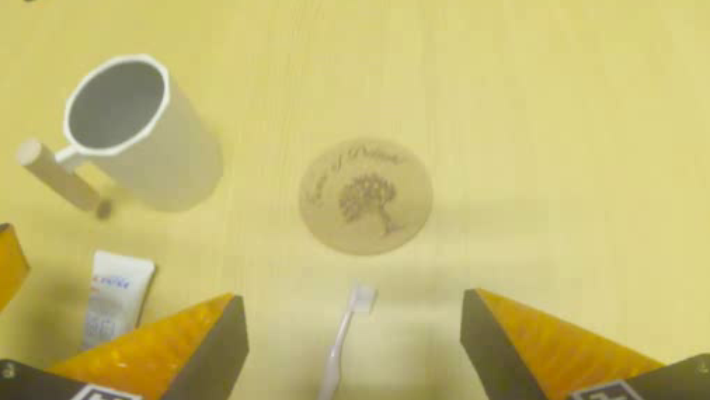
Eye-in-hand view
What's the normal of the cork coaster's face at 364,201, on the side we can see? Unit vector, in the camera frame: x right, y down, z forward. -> (-0.12, -0.41, -0.91)
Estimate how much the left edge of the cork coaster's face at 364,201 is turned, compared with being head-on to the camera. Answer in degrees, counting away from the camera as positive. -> 6
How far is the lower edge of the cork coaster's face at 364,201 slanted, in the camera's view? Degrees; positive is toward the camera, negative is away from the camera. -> 24
